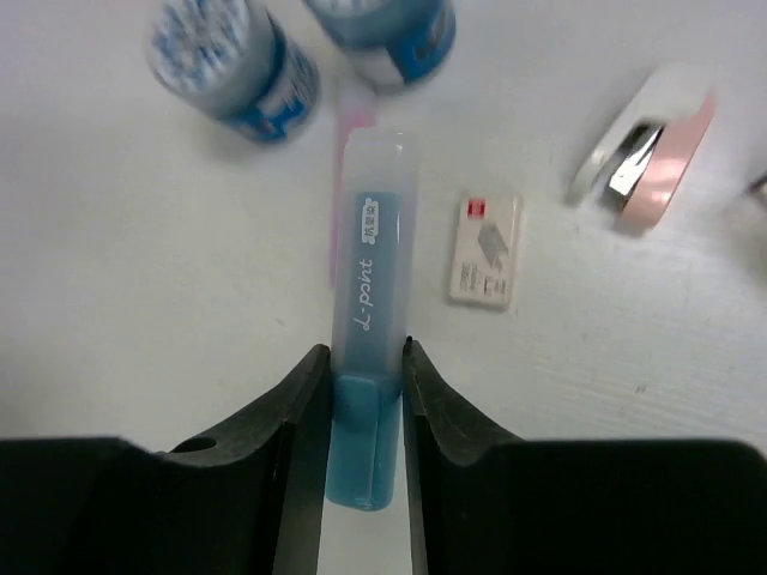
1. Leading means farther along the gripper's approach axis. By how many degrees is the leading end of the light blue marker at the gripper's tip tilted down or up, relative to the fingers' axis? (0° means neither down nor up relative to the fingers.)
40° up
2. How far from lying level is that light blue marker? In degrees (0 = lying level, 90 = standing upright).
2°
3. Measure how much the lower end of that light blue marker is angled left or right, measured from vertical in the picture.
4° left
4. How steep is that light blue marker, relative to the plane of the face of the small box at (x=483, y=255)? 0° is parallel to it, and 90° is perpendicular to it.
2°
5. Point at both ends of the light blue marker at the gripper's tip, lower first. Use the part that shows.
(x=358, y=508) and (x=381, y=129)
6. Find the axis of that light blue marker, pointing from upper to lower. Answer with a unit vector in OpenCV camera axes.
(-0.06, 1.00, -0.01)
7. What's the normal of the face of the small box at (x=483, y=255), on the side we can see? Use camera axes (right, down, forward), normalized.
(-0.33, -0.07, -0.94)
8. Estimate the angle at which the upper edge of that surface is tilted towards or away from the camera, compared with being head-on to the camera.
8° away
